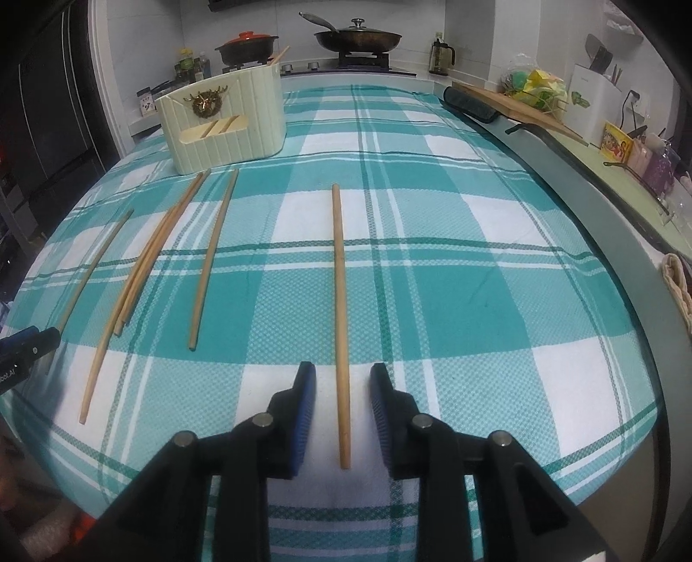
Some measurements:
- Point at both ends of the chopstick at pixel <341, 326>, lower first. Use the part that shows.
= <345, 469> and <336, 183>
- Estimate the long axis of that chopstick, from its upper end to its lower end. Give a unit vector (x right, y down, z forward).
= [0.04, 0.76, -0.65]
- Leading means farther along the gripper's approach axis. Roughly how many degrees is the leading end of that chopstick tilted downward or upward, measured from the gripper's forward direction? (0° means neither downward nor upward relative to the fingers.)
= up by 38 degrees
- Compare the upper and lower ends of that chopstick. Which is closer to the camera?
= lower
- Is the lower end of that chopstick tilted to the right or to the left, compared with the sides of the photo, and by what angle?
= right by 2 degrees
